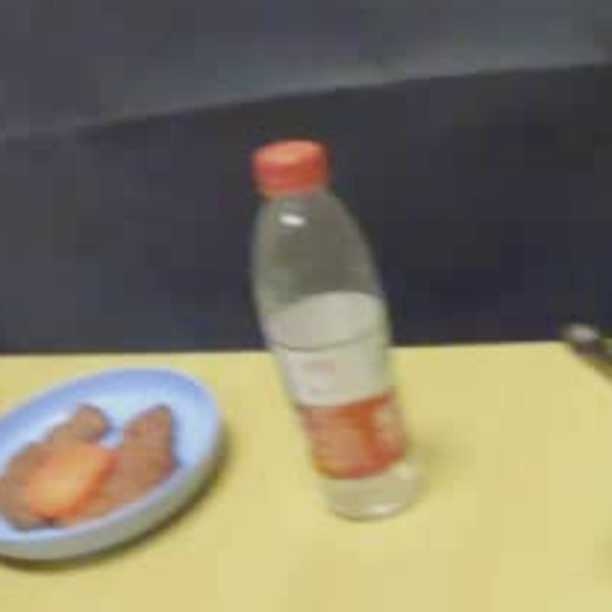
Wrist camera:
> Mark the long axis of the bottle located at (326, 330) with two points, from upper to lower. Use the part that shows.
(286, 140) and (378, 518)
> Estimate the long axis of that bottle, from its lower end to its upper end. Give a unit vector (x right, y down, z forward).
x=-0.20, y=-0.93, z=-0.31
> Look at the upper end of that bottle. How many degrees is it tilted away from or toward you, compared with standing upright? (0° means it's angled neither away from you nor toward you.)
away by 6°
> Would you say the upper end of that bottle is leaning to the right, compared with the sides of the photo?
nope
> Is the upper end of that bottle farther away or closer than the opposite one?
closer
